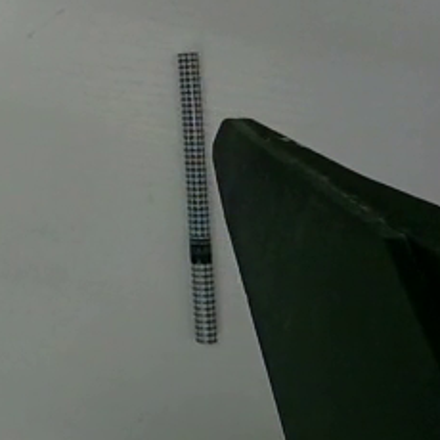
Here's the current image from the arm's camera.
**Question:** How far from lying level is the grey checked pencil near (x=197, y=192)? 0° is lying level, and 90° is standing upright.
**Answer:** 1 degree

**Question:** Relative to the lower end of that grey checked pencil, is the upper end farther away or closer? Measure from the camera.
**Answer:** Closer

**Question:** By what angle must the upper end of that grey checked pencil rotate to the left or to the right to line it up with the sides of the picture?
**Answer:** Turn it 4 degrees to the right

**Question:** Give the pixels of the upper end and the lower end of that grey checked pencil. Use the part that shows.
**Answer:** (x=188, y=52) and (x=206, y=343)

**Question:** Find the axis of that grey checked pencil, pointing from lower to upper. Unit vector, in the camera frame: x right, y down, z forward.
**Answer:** x=-0.03, y=-0.99, z=-0.17

